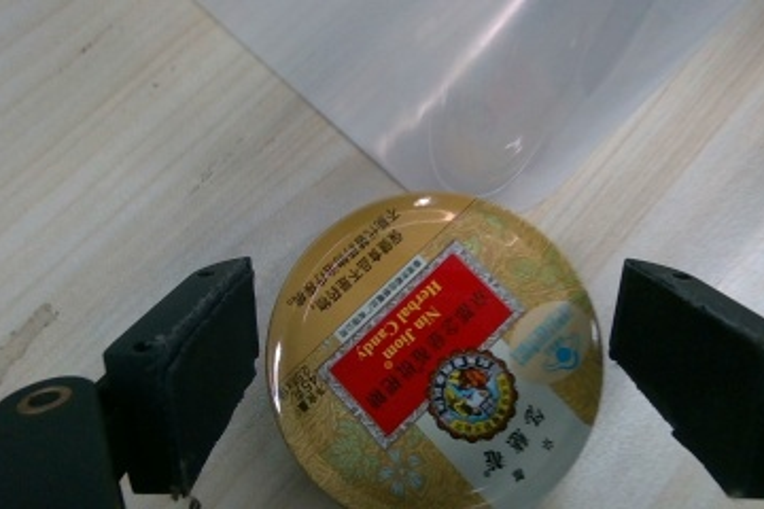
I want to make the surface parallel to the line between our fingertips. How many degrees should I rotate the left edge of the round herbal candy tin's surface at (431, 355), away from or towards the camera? turn it towards the camera by 1°
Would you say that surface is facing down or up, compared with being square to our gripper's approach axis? up
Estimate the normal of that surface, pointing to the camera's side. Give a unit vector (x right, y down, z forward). [-0.05, -0.20, -0.98]
